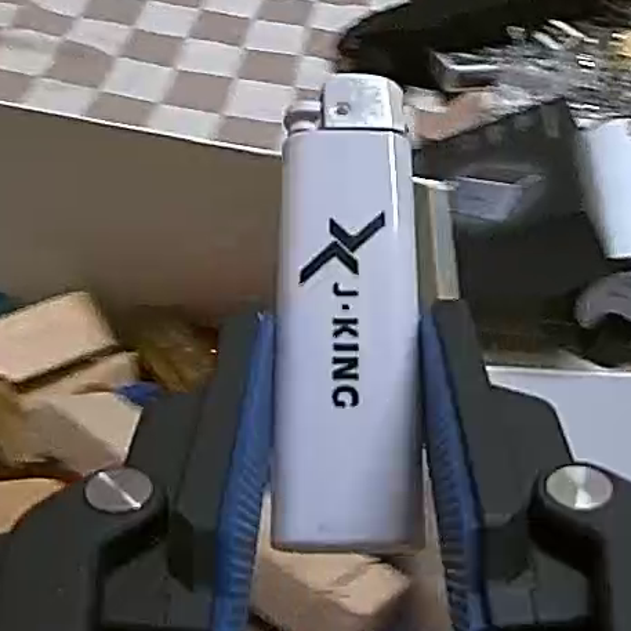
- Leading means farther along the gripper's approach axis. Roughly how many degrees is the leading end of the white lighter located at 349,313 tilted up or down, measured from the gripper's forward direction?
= Up by 40 deg
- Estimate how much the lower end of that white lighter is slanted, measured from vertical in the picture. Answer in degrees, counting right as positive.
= -2
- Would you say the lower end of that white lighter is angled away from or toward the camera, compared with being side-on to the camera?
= Toward
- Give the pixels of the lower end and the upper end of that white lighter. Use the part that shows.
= 341,551 and 356,75
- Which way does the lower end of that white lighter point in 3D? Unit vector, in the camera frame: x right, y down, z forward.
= (-0.05, 0.93, -0.36)
